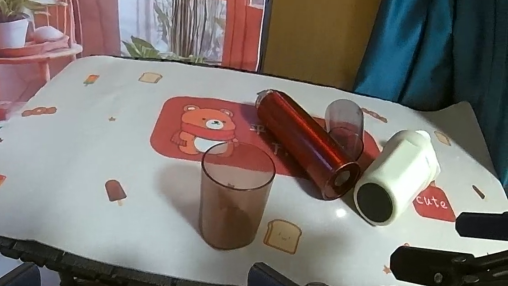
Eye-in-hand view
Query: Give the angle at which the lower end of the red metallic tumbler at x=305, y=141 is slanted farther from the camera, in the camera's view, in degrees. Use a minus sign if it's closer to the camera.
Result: -38
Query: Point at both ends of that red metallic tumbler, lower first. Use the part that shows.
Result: x=346, y=192 and x=261, y=92
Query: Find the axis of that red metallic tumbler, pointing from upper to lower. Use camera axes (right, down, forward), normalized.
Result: [0.44, 0.60, -0.67]
